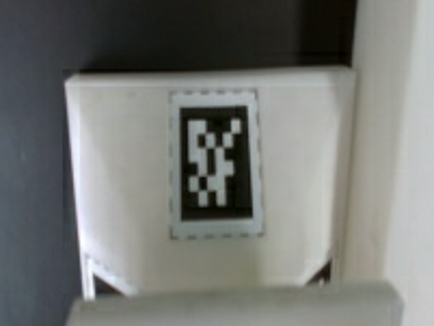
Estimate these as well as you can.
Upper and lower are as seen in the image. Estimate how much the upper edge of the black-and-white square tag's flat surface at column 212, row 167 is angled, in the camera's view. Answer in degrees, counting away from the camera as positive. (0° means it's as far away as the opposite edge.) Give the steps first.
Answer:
Normal (right, down, forward): x=0.07, y=-0.11, z=-0.99
Result: 6
